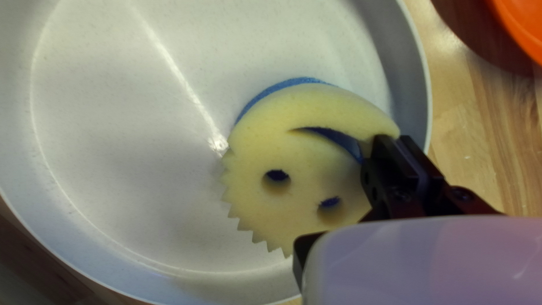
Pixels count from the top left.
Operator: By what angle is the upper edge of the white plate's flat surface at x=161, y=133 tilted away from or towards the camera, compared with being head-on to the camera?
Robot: towards by 22°
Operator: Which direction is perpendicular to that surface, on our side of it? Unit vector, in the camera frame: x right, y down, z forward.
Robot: (0.07, 0.41, -0.91)
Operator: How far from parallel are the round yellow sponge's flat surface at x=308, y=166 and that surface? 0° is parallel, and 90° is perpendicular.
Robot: 7°
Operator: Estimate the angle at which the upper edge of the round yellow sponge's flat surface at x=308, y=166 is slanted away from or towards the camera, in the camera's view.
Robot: towards by 30°
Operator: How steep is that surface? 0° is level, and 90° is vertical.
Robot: 8°
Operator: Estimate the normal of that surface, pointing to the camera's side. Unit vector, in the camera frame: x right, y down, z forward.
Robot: (-0.05, 0.45, -0.89)
